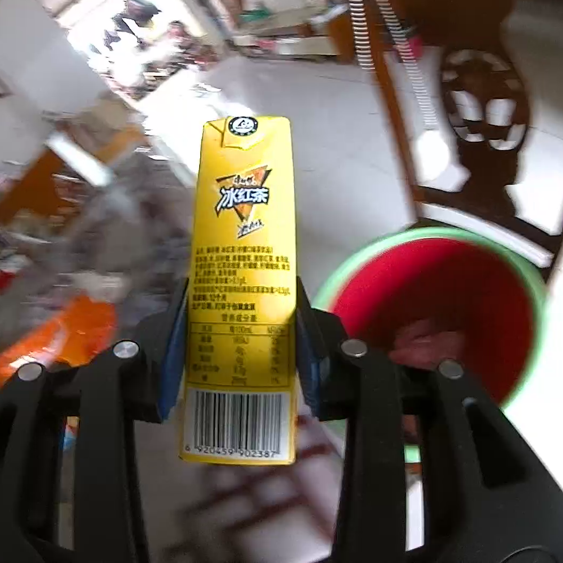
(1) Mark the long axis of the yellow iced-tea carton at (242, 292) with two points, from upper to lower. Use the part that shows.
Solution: (243, 115) and (241, 466)
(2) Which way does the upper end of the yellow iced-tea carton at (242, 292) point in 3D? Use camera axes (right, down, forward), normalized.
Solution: [-0.03, -0.98, 0.20]
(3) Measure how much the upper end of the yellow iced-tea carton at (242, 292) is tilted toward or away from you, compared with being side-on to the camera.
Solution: Away from me by 13 degrees
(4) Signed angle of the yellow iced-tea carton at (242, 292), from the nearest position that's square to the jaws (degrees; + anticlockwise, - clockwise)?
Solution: -1
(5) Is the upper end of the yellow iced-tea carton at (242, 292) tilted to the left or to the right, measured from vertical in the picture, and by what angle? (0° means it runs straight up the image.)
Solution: 0 degrees
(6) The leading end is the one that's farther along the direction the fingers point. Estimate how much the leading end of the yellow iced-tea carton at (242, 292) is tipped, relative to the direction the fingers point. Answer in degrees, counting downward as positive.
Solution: -50
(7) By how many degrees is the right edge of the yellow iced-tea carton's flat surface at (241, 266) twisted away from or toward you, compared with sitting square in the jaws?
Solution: Toward me by 4 degrees
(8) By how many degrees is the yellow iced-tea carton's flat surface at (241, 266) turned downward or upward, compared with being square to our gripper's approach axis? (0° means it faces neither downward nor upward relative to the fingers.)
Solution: Upward by 40 degrees
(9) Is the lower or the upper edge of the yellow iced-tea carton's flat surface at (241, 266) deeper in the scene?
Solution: The upper edge
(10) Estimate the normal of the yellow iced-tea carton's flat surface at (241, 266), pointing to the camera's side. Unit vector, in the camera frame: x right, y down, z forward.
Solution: [0.05, -0.20, -0.98]
